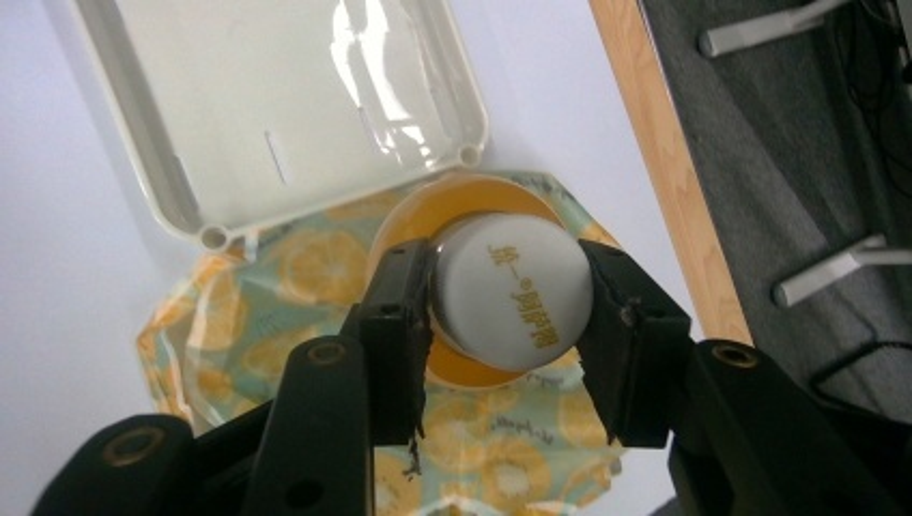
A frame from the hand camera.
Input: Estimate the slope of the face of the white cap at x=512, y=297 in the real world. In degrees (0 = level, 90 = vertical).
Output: 15 degrees.
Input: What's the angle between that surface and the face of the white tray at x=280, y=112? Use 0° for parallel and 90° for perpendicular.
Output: 15 degrees.
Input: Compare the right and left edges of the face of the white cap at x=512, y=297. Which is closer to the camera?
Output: Left.
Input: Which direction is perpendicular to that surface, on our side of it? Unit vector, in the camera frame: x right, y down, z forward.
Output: x=0.09, y=-0.07, z=-0.99
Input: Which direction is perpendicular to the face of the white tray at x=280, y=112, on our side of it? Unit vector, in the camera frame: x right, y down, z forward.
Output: x=0.34, y=-0.02, z=-0.94
